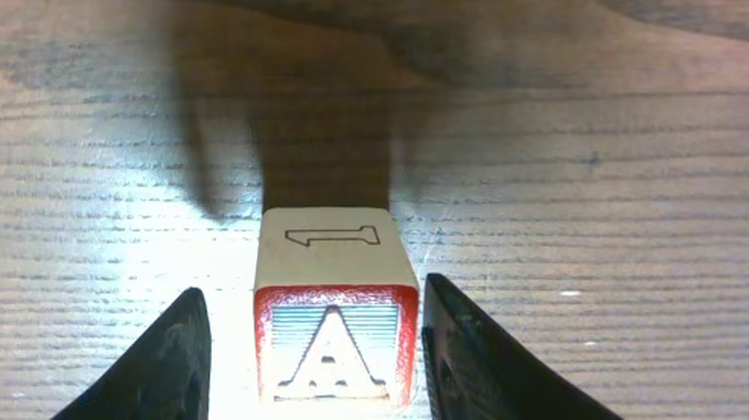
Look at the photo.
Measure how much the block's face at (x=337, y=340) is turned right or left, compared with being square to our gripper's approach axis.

0°

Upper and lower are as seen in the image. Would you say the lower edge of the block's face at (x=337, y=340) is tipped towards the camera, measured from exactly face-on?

No

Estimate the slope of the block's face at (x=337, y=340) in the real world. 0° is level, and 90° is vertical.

7°

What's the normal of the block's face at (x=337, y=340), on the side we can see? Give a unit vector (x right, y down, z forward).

[0.14, 0.32, -0.94]

